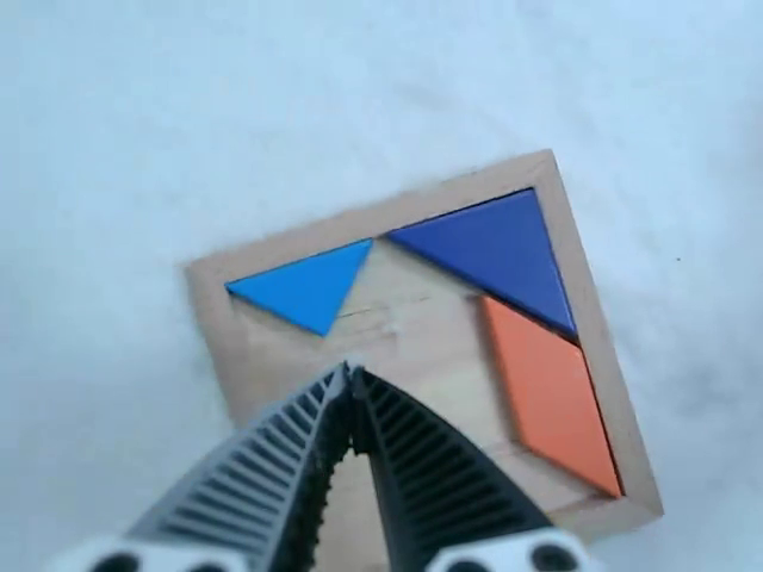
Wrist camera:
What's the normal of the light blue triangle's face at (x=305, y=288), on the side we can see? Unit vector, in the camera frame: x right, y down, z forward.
x=-0.02, y=-0.01, z=-1.00
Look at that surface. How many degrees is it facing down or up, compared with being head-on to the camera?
0°
